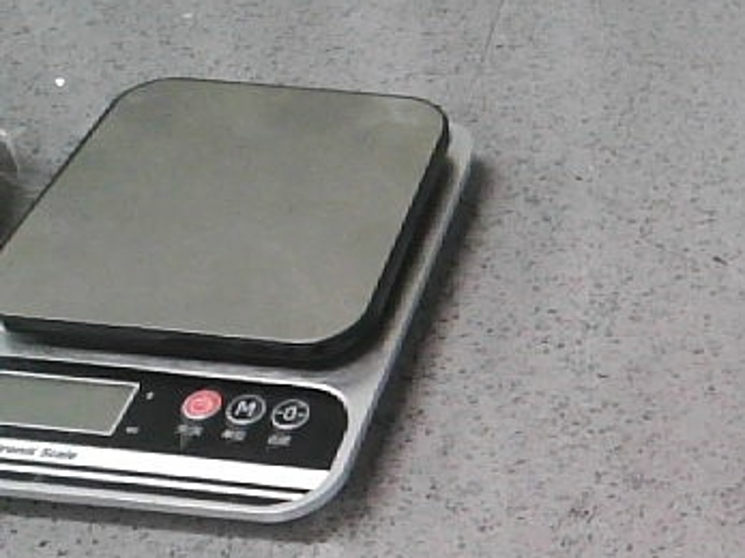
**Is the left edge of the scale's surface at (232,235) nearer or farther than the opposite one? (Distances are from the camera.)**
farther

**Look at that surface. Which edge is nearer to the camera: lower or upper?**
lower

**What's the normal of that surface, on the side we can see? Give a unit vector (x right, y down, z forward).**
[-0.18, -0.73, -0.66]

